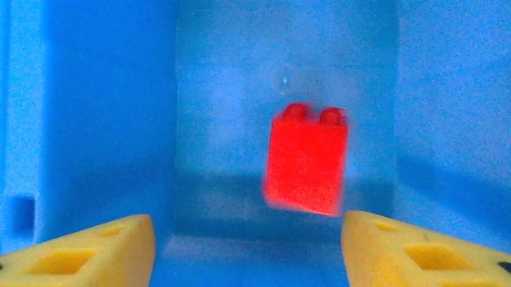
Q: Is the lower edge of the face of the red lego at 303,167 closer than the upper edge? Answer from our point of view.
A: nope
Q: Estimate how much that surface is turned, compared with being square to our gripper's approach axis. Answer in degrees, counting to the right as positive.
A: -12
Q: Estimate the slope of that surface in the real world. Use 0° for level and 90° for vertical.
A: 8°
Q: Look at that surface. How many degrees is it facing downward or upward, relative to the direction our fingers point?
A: up by 20°
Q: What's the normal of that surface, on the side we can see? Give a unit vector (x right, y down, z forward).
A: x=-0.18, y=0.21, z=-0.96
